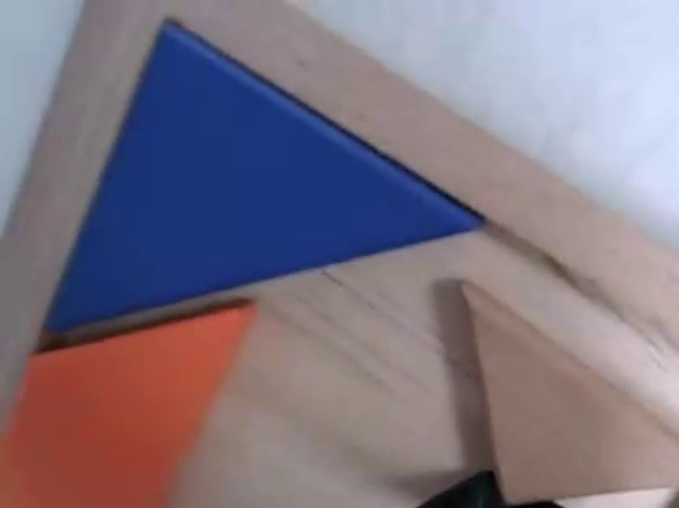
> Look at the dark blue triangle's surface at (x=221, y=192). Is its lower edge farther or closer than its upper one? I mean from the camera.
farther
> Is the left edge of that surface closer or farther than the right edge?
farther
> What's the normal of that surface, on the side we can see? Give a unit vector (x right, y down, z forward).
(-0.27, 0.21, -0.94)
